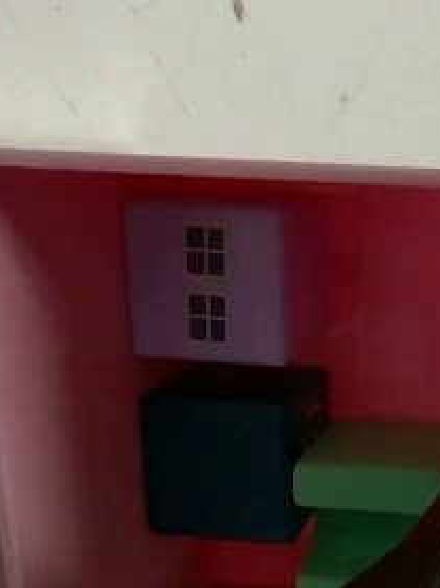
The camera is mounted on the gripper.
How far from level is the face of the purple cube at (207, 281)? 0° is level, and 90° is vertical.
79°
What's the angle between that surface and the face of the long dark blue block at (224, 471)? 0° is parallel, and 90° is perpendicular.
1°
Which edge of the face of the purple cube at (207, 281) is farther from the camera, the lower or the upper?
Lower
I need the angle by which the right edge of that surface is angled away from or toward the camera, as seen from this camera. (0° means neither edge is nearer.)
Toward by 20°
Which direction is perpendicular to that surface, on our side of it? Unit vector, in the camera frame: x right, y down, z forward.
(-0.32, 0.18, -0.93)
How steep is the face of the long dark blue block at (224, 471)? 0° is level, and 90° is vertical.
78°
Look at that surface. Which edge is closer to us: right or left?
Right
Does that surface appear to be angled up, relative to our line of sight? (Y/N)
N
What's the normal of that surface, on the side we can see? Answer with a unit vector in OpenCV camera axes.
(-0.30, 0.19, -0.93)
